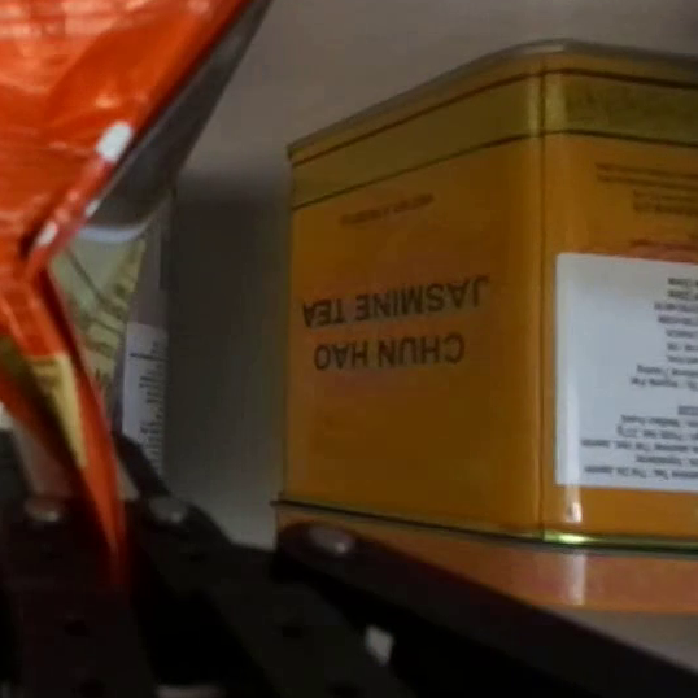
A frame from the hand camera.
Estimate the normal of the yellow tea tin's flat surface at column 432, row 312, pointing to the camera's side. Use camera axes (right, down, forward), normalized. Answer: x=-0.75, y=-0.09, z=-0.65
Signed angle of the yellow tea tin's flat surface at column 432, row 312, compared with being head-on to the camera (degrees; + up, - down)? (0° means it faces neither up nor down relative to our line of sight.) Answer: 9
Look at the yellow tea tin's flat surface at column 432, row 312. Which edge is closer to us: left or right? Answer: the right edge
